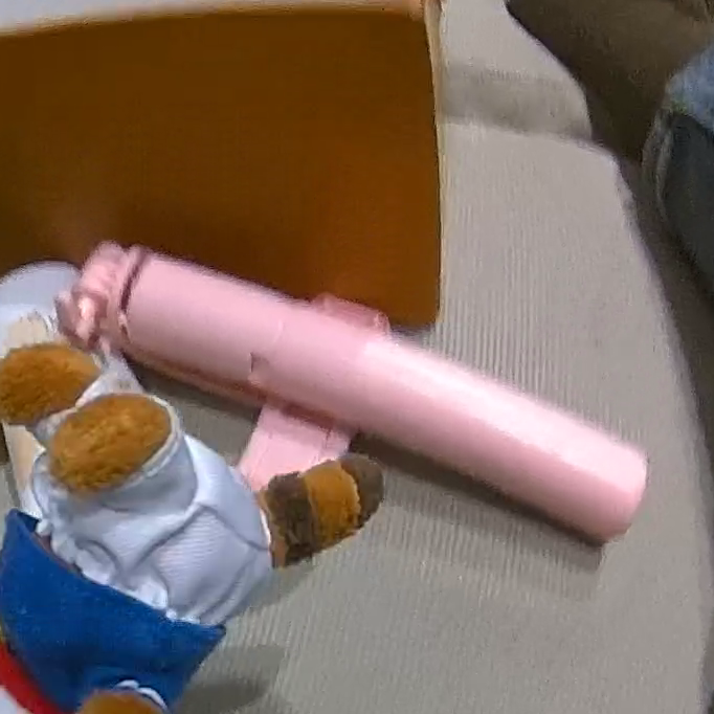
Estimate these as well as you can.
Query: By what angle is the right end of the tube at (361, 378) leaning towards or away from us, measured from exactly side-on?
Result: Towards by 7 deg.
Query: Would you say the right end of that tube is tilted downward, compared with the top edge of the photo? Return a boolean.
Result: True
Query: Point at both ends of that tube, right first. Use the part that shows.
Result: (640, 503) and (65, 281)
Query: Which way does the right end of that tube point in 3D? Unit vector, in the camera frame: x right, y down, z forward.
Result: [0.94, 0.32, -0.11]
